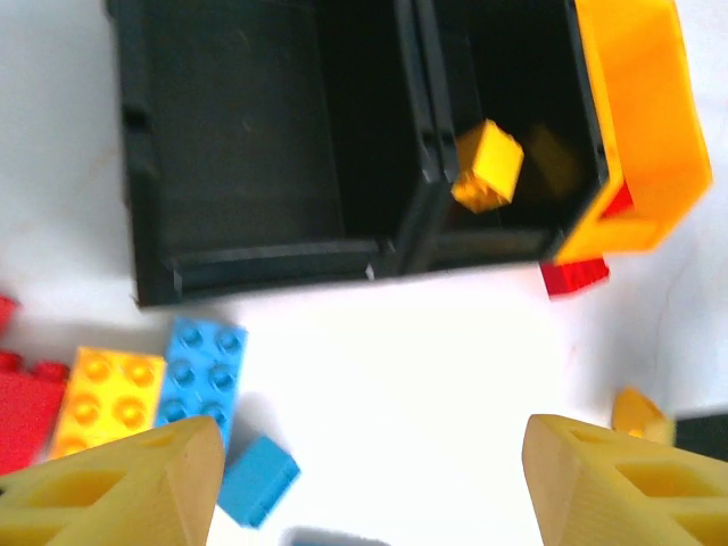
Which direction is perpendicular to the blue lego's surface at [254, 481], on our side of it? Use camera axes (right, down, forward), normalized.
(0.07, -0.49, -0.87)

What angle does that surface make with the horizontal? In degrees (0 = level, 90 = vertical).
31°

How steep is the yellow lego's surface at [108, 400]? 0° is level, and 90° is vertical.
1°

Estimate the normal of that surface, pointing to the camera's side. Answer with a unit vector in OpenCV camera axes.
(0.48, -0.15, -0.86)

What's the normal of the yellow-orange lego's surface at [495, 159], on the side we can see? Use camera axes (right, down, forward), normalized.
(0.42, -0.12, -0.90)

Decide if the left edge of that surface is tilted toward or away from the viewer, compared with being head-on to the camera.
Toward the viewer

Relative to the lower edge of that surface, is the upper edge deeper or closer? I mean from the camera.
Deeper

